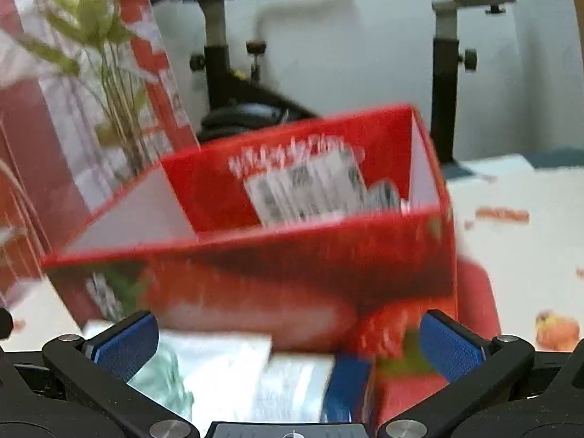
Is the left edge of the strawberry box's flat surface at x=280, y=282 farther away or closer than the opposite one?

farther away

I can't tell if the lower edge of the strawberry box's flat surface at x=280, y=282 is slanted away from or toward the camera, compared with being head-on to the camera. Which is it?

away

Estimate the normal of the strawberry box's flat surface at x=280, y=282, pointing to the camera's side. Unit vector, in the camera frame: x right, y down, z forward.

(-0.21, 0.48, -0.85)

